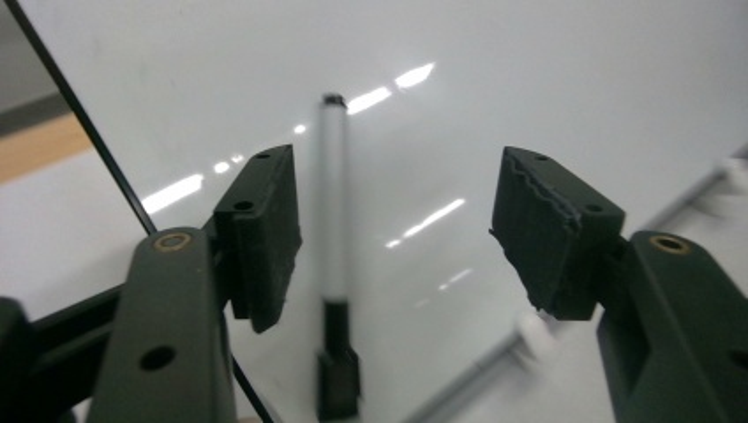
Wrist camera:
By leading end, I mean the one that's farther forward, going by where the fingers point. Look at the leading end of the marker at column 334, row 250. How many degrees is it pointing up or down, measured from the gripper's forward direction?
72 degrees up
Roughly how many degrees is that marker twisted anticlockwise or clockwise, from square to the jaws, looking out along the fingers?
1 degree anticlockwise
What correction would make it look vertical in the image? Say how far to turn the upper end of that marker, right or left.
Turn it 1 degree right
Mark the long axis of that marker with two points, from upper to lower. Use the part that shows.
column 331, row 94 and column 338, row 419
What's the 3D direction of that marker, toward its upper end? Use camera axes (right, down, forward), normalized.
(-0.02, -1.00, 0.01)
